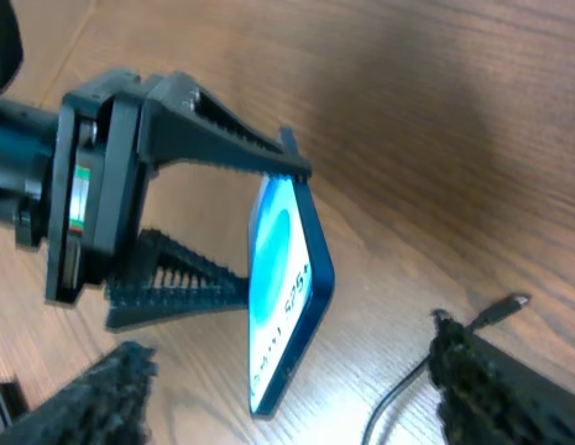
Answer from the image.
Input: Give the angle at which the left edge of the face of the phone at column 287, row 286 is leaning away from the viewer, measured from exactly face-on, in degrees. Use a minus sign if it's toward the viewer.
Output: 72
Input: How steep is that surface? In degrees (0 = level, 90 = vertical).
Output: 41 degrees
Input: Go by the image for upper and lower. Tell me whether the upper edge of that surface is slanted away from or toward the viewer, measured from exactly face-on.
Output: away
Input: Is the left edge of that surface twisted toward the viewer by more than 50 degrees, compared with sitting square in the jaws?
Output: no
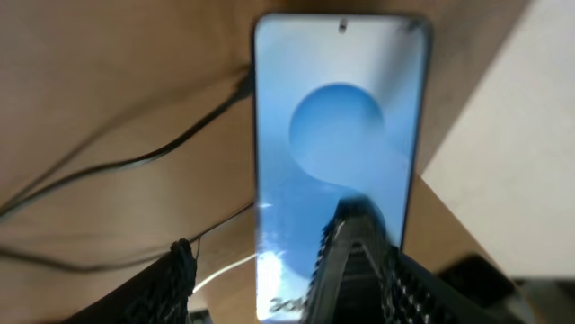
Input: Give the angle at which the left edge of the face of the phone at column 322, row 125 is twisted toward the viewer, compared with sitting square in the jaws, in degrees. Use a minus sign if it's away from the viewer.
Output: 1
